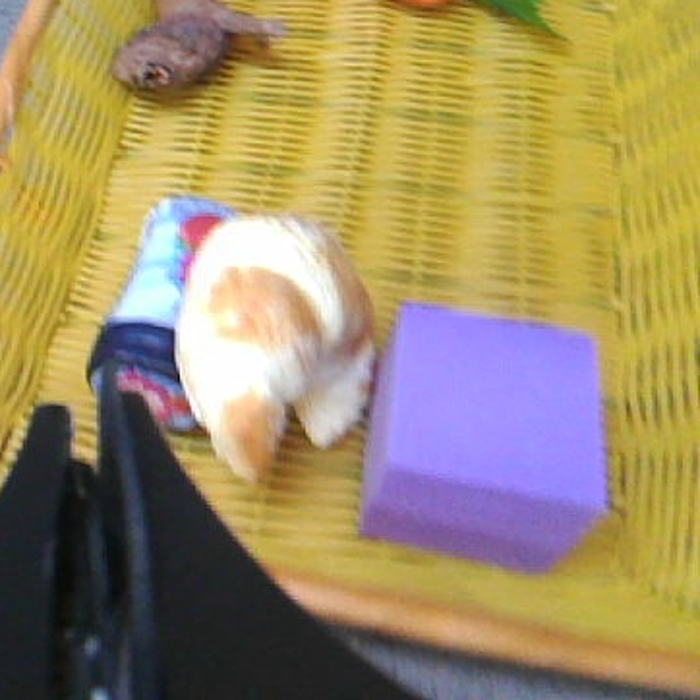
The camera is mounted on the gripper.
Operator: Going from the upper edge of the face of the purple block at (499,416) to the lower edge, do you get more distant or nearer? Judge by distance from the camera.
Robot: nearer
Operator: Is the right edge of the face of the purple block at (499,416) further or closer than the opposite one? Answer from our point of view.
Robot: further
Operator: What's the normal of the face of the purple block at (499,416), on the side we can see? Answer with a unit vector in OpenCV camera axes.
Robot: (0.17, -0.51, -0.85)
